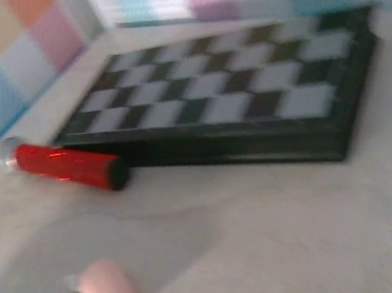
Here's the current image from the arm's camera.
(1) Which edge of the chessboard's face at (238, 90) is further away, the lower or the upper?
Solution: the upper edge
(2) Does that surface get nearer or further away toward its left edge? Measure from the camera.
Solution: further away
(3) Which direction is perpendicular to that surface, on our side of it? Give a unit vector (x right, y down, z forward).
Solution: x=-0.40, y=-0.71, z=-0.59
